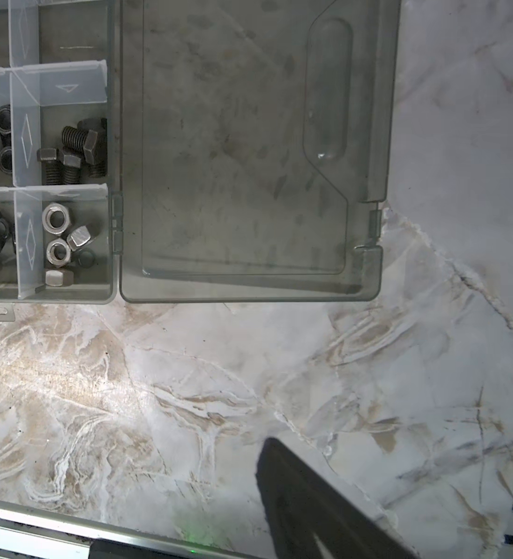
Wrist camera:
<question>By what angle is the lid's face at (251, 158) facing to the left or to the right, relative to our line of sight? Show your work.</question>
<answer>Normal (right, down, forward): [0.34, 0.09, -0.94]
Result: 19° to the right.</answer>
